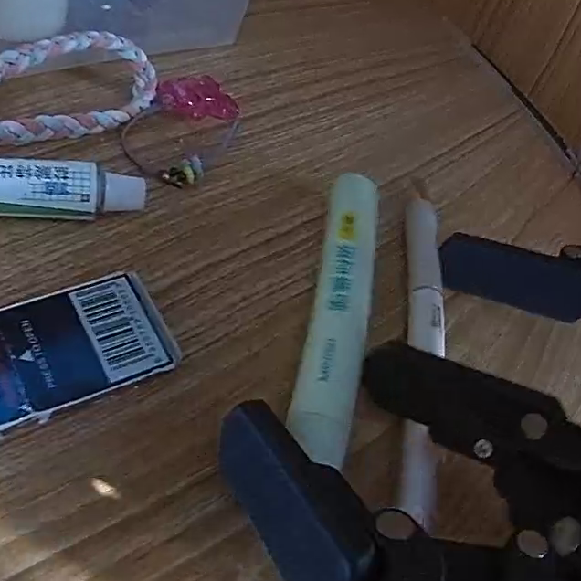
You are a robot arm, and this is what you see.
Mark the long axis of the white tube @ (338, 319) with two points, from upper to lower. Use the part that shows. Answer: (353, 173) and (309, 463)
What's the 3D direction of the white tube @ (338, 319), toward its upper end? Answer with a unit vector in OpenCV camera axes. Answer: (0.16, -0.76, 0.63)
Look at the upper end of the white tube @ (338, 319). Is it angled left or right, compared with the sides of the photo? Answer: Right
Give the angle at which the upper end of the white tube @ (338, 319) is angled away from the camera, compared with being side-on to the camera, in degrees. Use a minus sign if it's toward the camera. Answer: 40
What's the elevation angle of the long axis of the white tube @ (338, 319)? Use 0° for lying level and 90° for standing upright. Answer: 0 degrees
